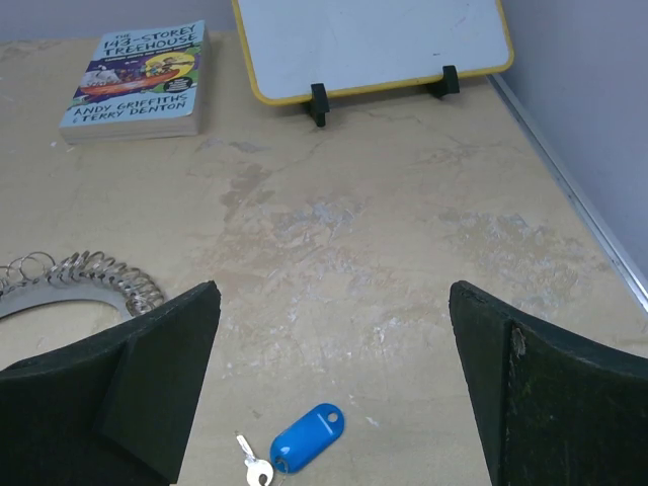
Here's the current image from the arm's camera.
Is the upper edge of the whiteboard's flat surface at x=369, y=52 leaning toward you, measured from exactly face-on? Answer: No.
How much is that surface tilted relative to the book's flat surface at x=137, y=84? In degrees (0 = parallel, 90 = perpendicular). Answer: 34 degrees.
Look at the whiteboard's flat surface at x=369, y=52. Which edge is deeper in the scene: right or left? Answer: The right edge.
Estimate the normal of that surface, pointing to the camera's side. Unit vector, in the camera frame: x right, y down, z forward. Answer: x=0.16, y=-0.08, z=-0.98
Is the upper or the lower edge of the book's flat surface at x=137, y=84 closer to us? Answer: The lower edge.
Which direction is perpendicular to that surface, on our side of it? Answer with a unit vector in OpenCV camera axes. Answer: x=-0.04, y=-0.61, z=-0.79
